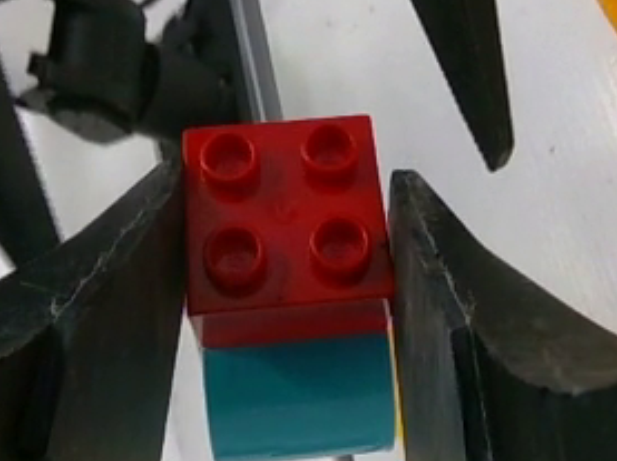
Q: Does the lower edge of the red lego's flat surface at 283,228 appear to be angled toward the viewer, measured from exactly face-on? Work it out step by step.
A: Normal (right, down, forward): (-0.03, -0.44, -0.90)
Result: Yes.
